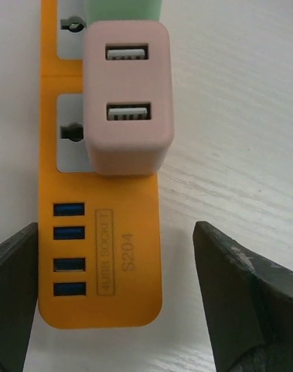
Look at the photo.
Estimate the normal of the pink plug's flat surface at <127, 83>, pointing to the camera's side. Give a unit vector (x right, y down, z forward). x=-0.01, y=-0.18, z=-0.98
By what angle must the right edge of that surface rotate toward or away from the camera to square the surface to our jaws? Turn it away from the camera by 4 degrees.
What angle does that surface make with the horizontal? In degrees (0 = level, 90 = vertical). 6 degrees.
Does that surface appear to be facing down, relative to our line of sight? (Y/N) N
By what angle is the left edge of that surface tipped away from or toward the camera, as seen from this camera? Away by 4 degrees.
